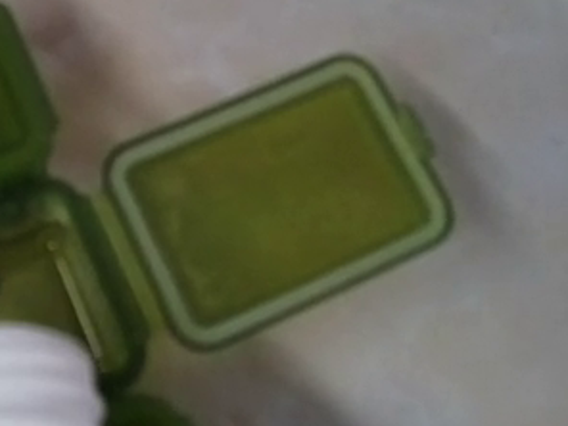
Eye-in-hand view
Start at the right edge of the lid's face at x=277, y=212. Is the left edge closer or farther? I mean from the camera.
closer
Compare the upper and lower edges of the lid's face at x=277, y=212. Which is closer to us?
lower
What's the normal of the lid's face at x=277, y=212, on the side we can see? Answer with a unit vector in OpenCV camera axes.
x=0.16, y=-0.30, z=-0.94
